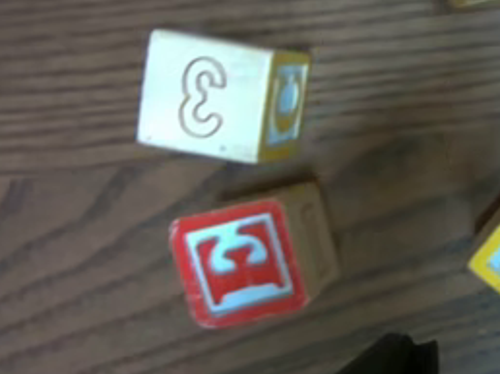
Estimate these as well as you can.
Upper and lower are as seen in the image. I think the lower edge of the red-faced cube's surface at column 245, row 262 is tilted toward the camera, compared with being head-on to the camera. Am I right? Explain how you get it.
Normal (right, down, forward): (-0.38, 0.15, -0.91)
Result: nope

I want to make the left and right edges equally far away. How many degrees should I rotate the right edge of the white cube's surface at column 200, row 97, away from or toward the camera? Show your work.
Normal (right, down, forward): (-0.40, 0.17, -0.90)
Result: turn it away from the camera by 28 degrees

